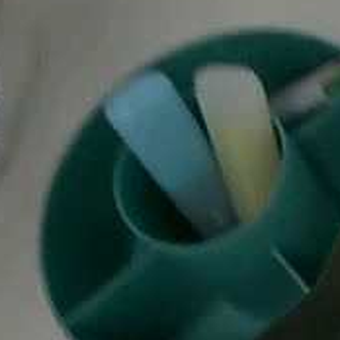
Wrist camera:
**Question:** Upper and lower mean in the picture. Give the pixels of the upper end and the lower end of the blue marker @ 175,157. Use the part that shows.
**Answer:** 127,81 and 222,230

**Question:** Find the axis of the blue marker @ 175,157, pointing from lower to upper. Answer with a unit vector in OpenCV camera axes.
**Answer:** x=-0.43, y=-0.68, z=-0.59

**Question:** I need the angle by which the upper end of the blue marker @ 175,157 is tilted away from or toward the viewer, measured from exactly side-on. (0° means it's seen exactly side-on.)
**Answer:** toward by 36 deg

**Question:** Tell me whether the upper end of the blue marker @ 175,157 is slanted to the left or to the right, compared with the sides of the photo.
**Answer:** left

